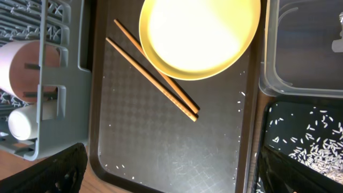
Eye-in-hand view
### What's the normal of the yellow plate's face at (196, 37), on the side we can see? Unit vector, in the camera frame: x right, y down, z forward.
[-0.39, 0.02, -0.92]

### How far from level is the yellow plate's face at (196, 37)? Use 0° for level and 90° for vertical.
0°.

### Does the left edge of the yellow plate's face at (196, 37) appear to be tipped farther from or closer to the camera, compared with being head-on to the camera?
Farther from the camera.

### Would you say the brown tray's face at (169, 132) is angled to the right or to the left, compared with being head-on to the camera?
To the left.

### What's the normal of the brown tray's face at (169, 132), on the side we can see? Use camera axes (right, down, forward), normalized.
[-0.40, 0.02, -0.92]

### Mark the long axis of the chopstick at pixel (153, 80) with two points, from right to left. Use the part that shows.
(196, 120) and (106, 37)

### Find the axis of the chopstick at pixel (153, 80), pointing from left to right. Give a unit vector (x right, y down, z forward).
[0.71, 0.65, -0.28]

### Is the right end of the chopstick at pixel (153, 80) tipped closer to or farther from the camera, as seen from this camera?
Closer to the camera.

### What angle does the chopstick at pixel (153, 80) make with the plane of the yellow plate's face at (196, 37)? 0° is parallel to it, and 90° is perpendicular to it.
0°.

